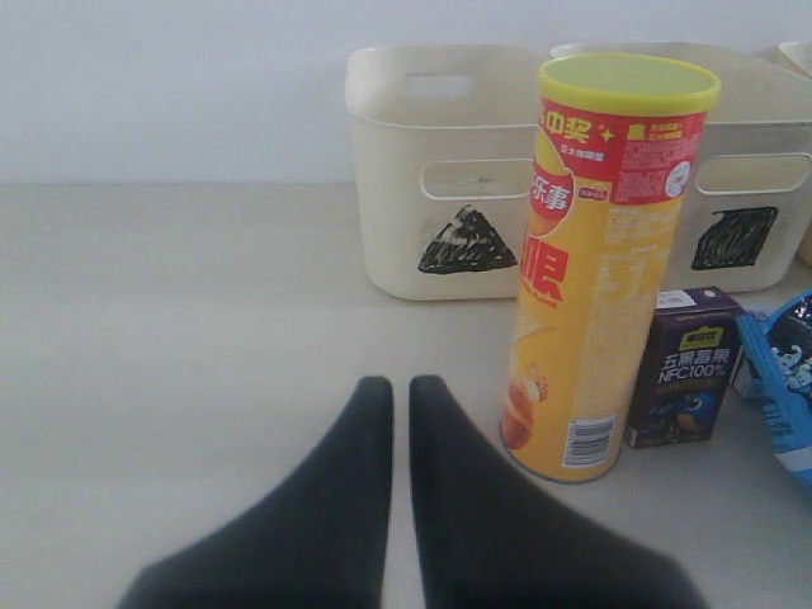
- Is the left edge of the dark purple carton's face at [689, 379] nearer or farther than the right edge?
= Nearer.
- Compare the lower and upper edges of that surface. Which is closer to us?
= The upper edge.
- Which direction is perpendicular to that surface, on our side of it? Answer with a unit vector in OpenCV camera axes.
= (0.18, 0.58, -0.79)
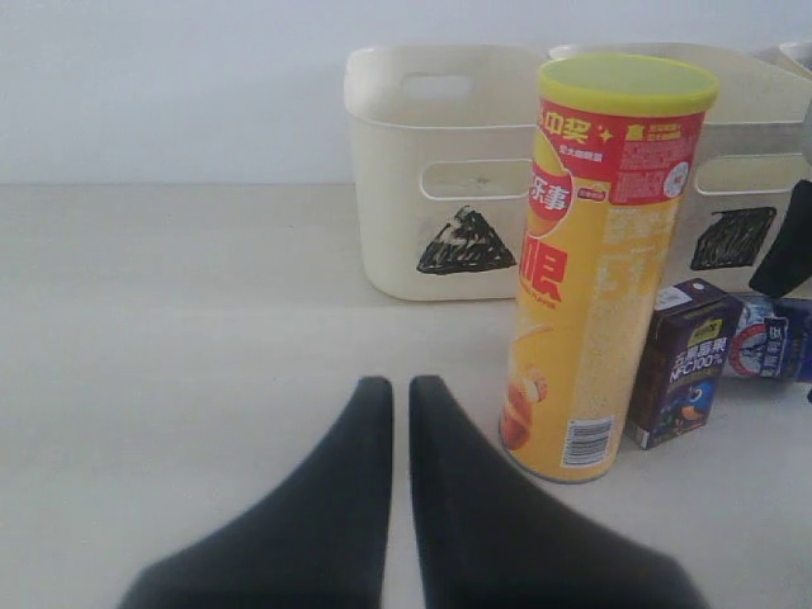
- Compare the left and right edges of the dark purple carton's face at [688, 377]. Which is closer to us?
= The left edge.
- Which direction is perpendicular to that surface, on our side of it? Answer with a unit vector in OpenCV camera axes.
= (0.35, 0.55, -0.76)
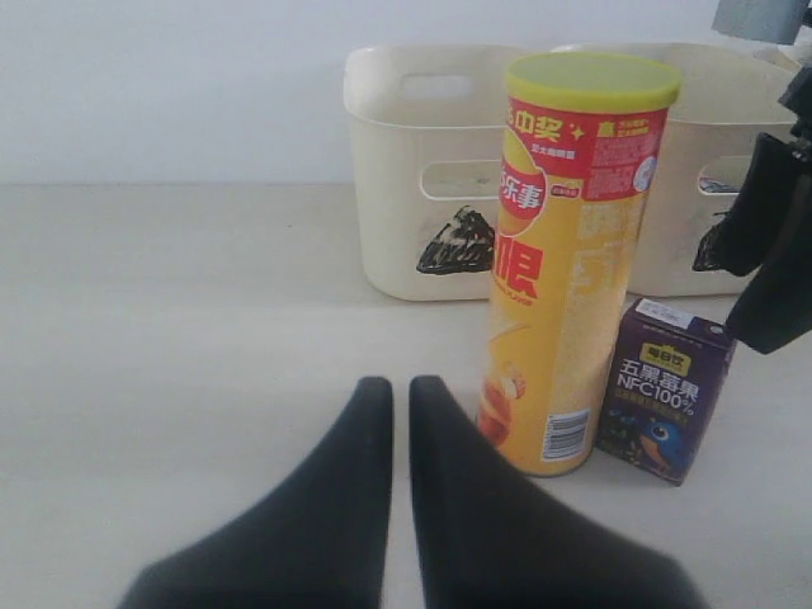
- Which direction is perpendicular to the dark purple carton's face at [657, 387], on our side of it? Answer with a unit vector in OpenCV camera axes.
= (-0.49, 0.52, -0.69)
